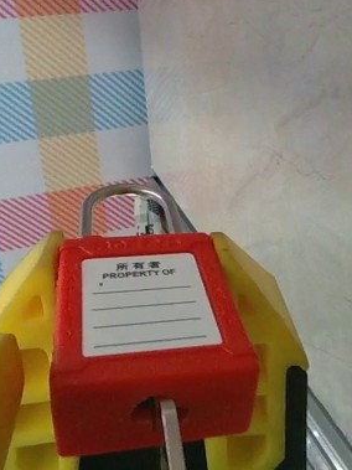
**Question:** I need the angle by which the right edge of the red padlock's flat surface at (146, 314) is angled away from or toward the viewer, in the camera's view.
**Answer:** away by 1 deg

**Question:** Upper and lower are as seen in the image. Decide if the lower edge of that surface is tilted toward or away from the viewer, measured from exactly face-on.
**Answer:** toward

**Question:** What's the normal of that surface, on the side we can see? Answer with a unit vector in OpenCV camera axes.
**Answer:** (0.05, -0.83, -0.56)

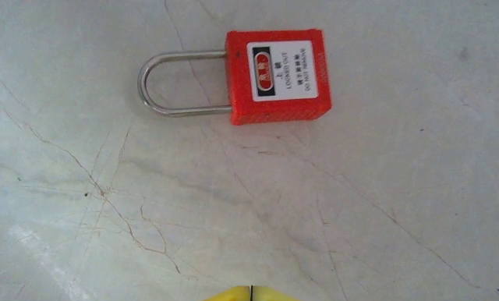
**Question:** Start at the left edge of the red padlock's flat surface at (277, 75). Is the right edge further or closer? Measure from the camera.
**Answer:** further

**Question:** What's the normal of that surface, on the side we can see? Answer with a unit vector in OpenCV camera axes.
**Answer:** (0.15, -0.17, -0.97)

